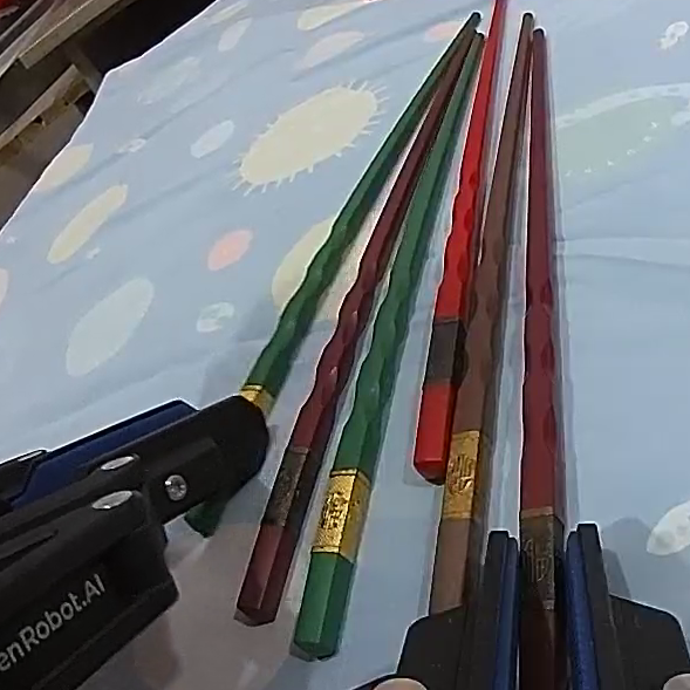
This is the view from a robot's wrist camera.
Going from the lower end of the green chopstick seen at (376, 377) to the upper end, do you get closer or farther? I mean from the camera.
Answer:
Farther.
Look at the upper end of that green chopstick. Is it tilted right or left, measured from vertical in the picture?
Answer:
Right.
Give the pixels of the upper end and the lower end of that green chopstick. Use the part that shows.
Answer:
(458, 98) and (312, 659)
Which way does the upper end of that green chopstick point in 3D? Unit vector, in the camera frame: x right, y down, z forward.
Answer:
(0.24, -0.77, 0.60)
